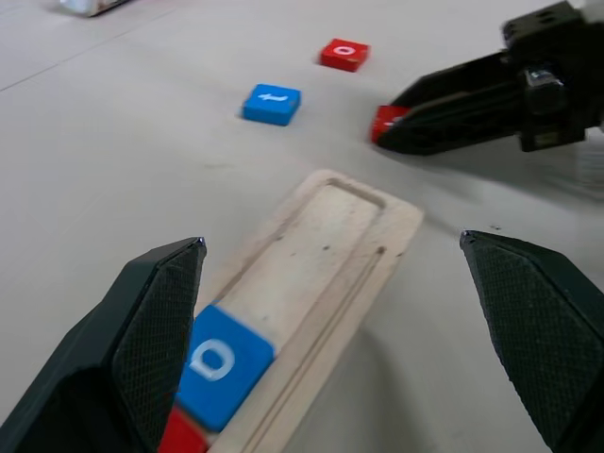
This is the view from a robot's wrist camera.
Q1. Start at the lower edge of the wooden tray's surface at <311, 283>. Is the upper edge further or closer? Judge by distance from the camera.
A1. further

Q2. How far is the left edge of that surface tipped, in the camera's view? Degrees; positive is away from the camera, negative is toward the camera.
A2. 0

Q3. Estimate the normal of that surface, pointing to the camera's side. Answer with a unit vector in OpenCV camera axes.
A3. (-0.03, -0.67, -0.74)

